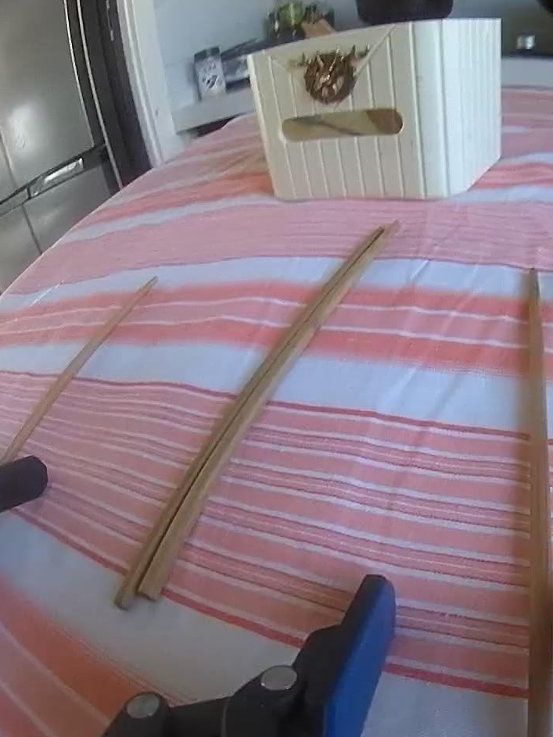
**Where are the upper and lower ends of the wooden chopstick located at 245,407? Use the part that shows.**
395,221 and 129,612

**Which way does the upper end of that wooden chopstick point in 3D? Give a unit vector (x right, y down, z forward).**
(0.49, -0.67, 0.56)

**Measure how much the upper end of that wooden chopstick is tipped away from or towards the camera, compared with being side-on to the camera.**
away by 37°

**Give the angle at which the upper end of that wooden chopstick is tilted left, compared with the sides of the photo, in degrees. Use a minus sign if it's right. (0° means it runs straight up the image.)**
-34

